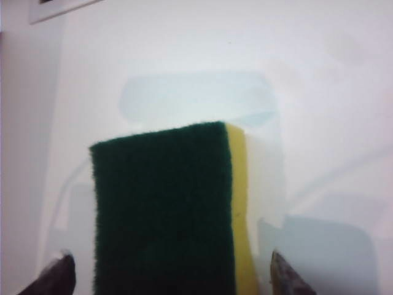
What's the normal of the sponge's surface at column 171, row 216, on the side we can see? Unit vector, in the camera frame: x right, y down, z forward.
x=-0.42, y=-0.08, z=-0.90

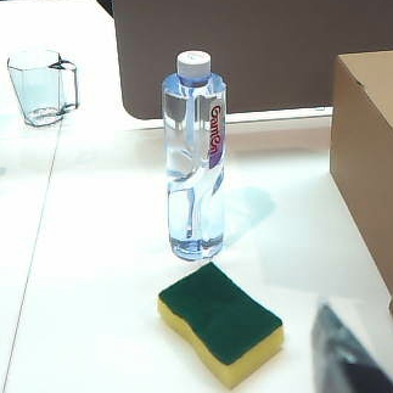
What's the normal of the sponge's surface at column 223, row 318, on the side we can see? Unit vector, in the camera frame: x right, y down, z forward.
x=-0.03, y=-0.79, z=-0.61

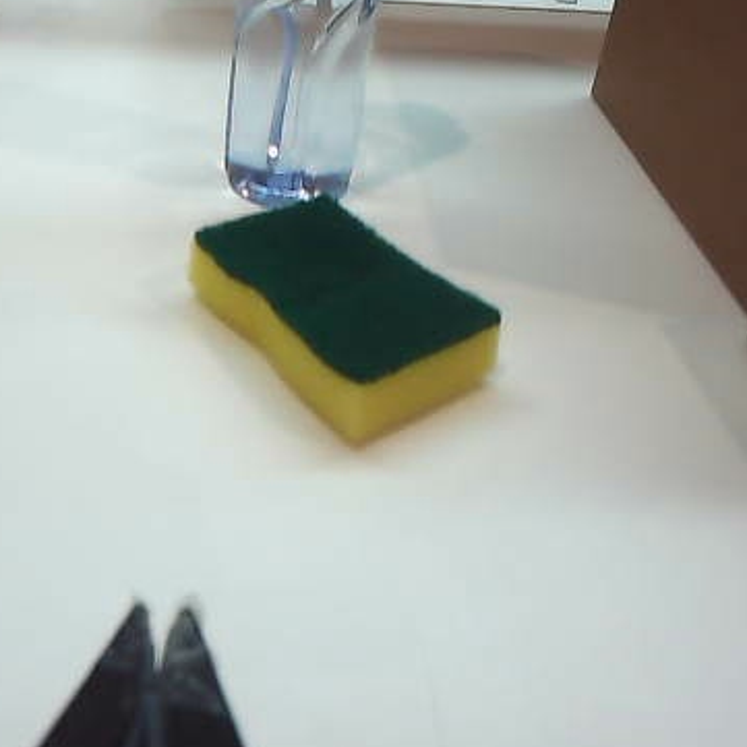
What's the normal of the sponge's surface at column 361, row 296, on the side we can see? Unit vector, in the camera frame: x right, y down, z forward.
x=0.14, y=-0.75, z=-0.65

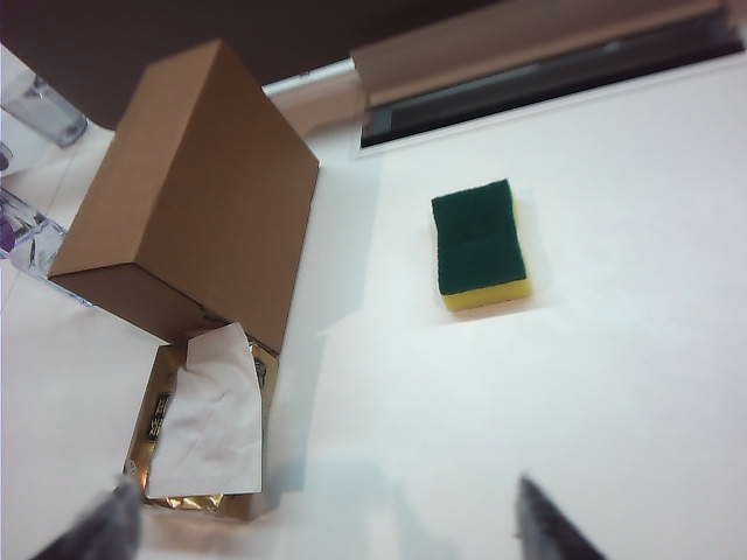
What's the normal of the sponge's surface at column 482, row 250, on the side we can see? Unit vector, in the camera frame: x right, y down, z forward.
x=-0.38, y=-0.49, z=-0.78

